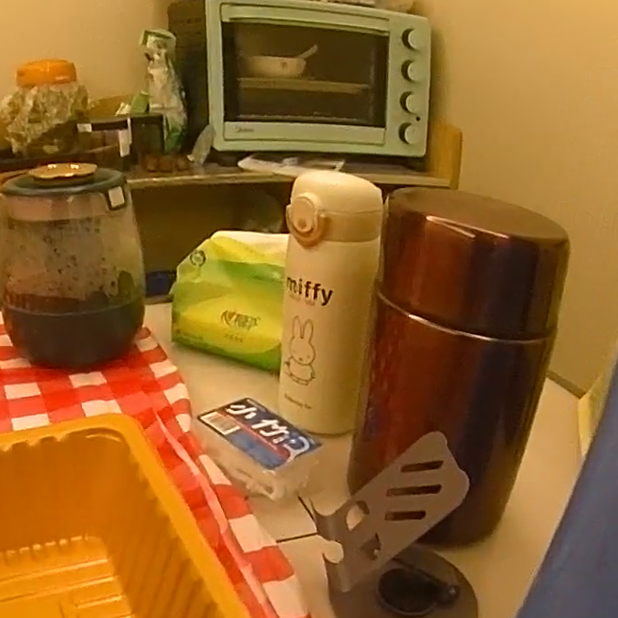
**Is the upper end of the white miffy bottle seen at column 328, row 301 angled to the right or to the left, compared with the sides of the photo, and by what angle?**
To the right by 4°

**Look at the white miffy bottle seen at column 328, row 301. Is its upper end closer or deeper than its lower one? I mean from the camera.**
Closer

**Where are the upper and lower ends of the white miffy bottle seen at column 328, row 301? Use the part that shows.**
column 333, row 171 and column 316, row 433

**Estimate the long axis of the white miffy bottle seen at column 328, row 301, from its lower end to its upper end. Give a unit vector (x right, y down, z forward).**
[0.07, -0.94, -0.33]

